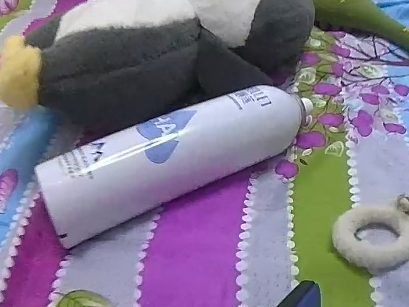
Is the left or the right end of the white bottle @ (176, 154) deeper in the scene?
right

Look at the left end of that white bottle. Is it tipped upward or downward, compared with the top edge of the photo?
down

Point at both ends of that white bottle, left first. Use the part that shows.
(48, 213) and (310, 103)

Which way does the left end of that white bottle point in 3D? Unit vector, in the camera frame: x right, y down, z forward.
[-0.87, 0.34, -0.36]

